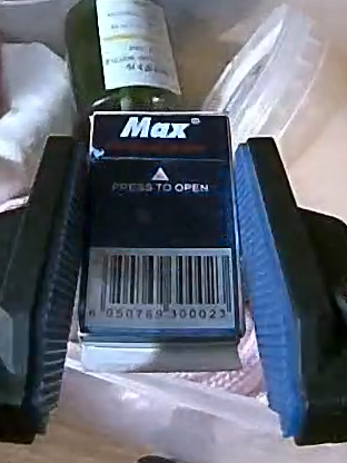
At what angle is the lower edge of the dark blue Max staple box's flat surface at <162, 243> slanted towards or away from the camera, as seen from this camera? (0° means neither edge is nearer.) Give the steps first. Normal (right, down, forward): x=-0.02, y=-0.47, z=-0.89
Result: 27 degrees towards
